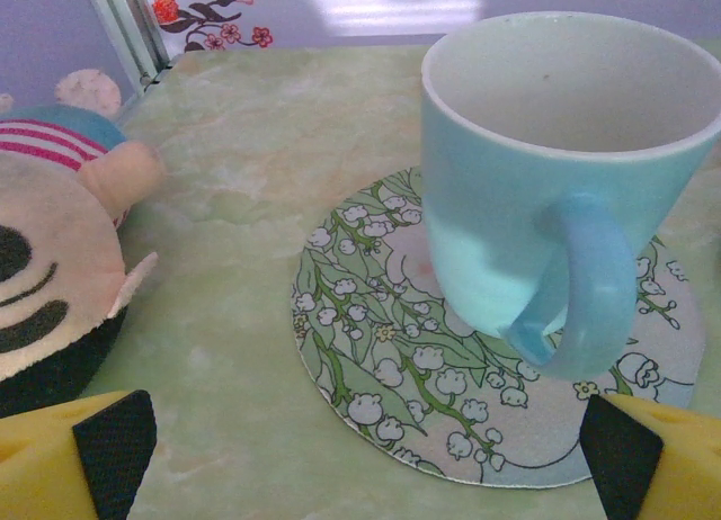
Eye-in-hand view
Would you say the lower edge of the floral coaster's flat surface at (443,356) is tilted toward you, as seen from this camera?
yes
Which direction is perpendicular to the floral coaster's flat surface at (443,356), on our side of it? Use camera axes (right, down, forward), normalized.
x=-0.08, y=-0.65, z=-0.75
